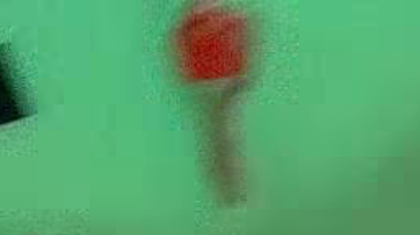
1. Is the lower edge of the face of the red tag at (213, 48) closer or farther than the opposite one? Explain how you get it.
Normal (right, down, forward): x=0.15, y=0.28, z=-0.95
Result: farther
